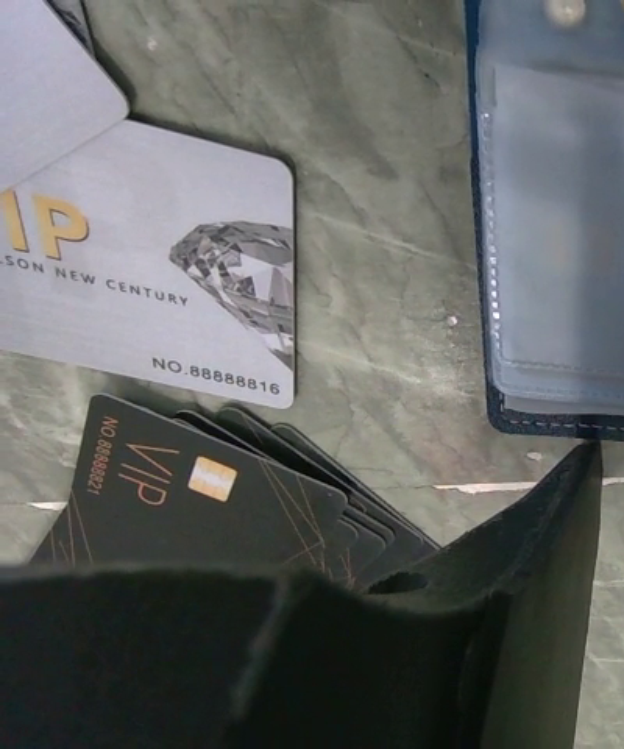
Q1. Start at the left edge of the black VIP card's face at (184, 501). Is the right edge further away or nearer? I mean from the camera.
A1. nearer

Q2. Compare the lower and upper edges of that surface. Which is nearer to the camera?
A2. the upper edge

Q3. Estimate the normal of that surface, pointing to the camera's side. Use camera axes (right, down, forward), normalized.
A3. (-0.38, 0.54, -0.75)

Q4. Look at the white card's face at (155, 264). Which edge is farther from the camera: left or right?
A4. the left edge

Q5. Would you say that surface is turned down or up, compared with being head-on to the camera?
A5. down

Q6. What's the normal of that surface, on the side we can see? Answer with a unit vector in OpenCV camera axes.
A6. (-0.39, 0.54, -0.75)

